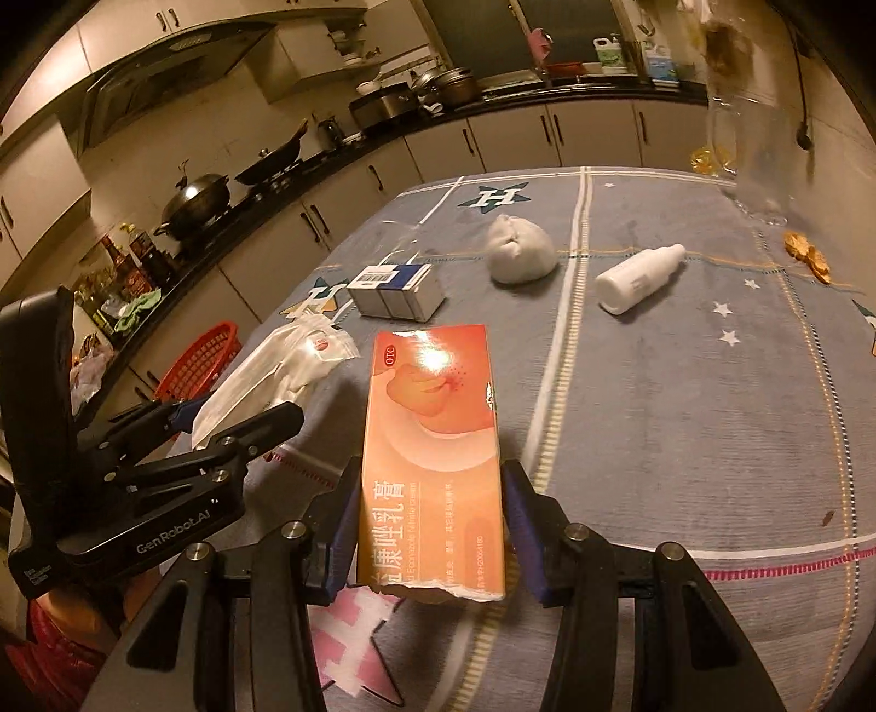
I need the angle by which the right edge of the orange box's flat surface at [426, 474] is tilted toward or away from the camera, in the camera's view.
7° toward.
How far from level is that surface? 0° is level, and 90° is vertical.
17°.
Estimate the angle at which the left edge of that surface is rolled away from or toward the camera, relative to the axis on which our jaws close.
6° away.
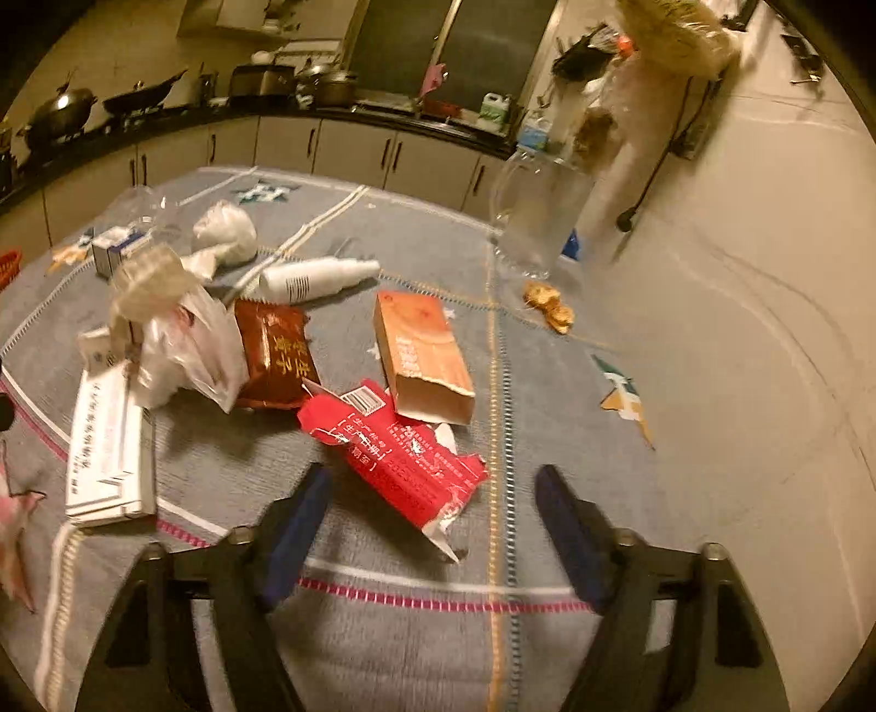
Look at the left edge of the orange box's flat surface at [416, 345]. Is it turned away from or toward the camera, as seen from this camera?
Toward.
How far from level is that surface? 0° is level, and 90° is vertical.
8°.
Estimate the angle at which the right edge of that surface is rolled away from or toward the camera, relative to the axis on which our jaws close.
18° away.
